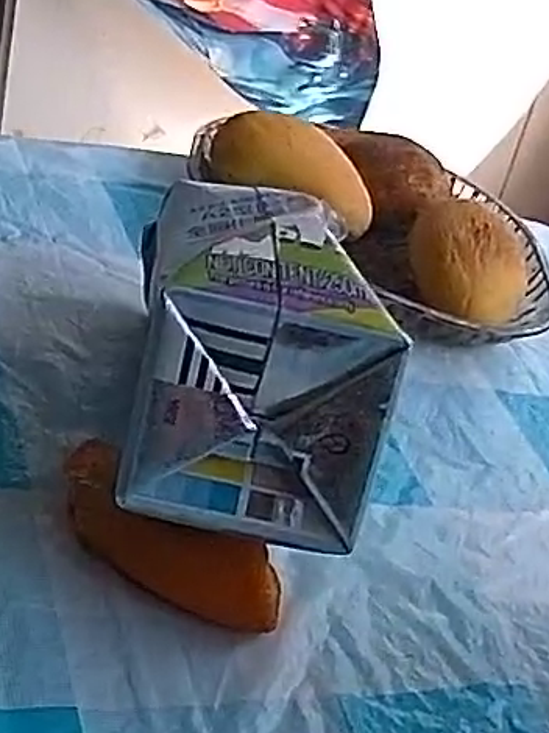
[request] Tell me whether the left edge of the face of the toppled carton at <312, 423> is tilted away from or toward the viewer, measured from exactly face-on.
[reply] toward
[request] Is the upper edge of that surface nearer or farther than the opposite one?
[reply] nearer
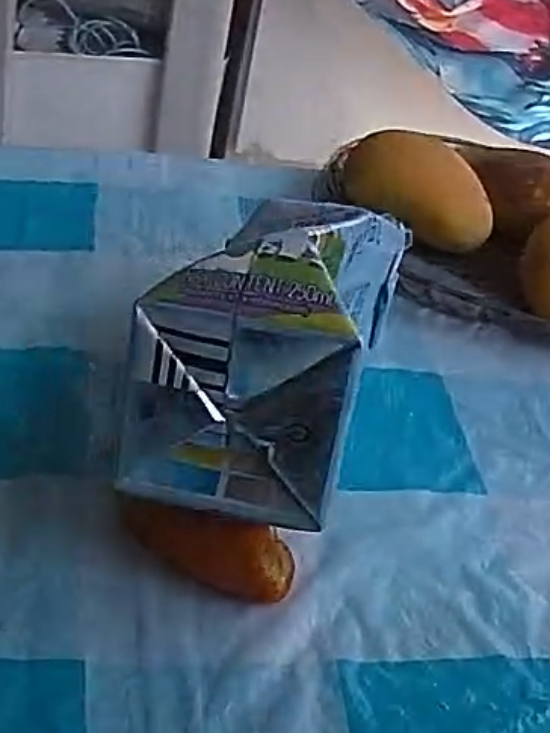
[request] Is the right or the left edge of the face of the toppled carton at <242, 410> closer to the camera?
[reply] right
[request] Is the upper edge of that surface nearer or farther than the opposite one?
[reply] nearer
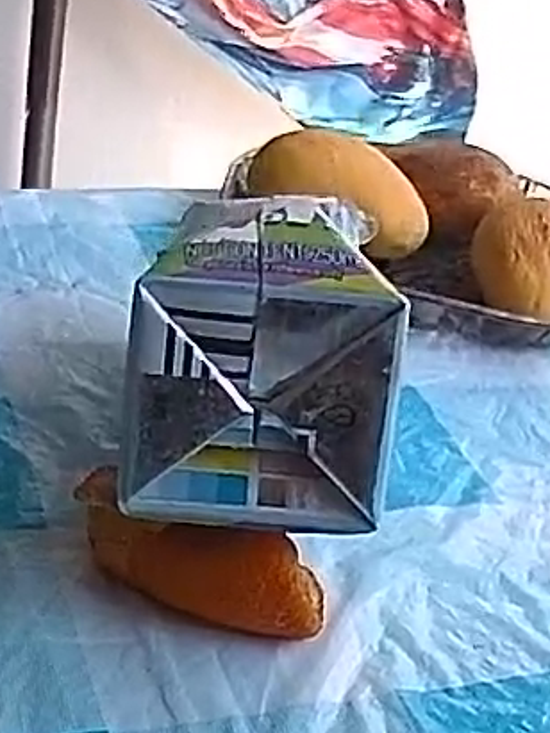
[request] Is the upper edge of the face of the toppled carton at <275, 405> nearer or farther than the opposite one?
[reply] nearer
